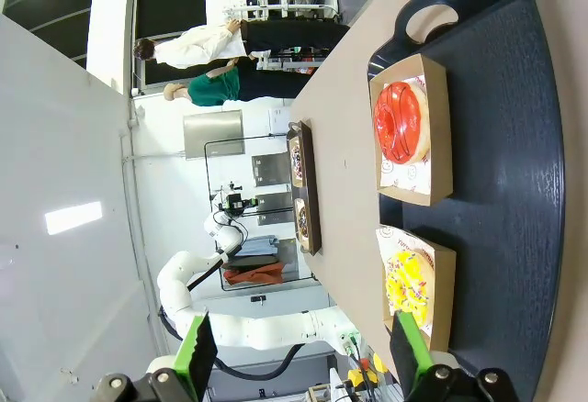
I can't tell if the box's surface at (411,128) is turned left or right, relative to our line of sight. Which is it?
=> Left.
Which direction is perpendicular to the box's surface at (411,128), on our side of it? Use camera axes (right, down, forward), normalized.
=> x=-0.95, y=0.14, z=-0.26
